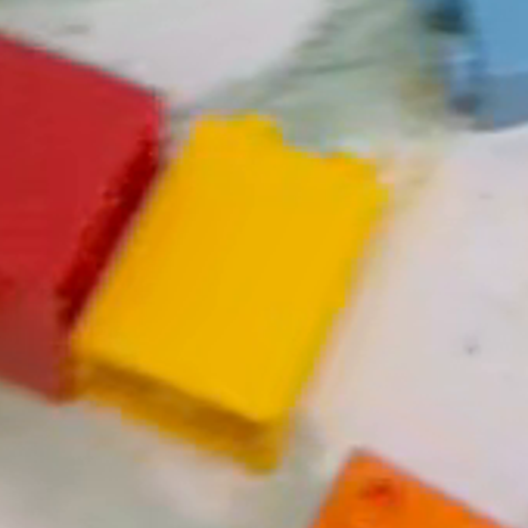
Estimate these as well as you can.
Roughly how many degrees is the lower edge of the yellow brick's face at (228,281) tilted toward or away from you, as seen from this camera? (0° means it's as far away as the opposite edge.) 28° toward
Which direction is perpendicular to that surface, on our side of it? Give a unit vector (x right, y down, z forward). (0.02, -0.47, -0.88)
